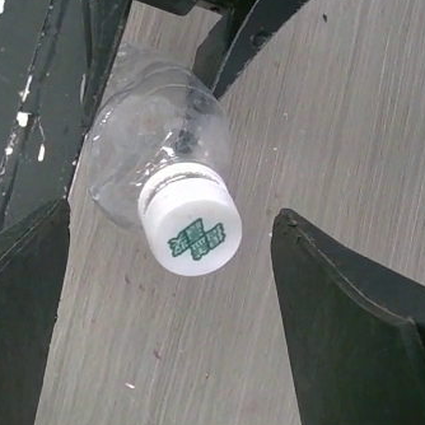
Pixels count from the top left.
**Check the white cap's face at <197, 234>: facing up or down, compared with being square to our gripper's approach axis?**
up

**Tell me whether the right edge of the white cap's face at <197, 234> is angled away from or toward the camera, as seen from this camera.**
away

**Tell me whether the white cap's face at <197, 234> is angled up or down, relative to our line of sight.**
down

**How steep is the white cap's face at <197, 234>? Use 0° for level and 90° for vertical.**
22°

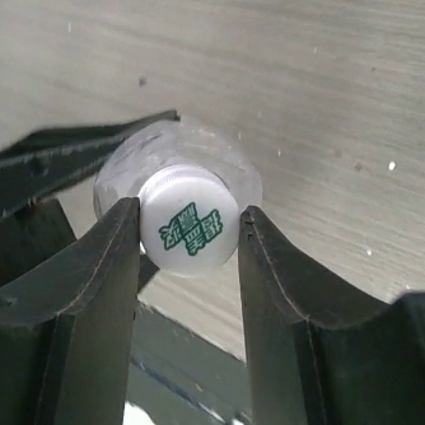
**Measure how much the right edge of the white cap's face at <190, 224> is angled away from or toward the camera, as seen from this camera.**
6° away

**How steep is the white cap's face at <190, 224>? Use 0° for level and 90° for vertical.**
38°

